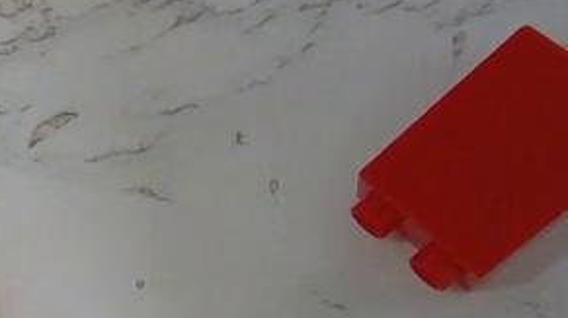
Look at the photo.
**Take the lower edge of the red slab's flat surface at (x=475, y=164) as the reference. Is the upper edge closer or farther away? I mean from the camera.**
Farther away

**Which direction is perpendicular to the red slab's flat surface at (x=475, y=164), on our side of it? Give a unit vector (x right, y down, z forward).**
[-0.07, -0.34, -0.94]

